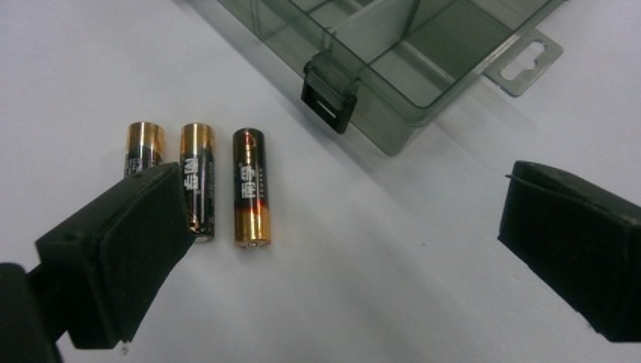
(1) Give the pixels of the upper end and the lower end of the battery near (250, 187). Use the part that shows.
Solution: (247, 129) and (253, 246)
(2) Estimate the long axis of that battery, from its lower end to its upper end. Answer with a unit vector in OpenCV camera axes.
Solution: x=-0.12, y=-0.92, z=0.36
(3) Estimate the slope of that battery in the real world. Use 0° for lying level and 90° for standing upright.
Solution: 1 degree
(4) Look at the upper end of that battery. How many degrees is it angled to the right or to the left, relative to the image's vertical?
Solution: 3 degrees left
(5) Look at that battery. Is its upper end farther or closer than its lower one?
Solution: Farther
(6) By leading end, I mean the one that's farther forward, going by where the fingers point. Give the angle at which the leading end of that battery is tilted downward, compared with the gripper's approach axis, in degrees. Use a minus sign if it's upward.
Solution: -50
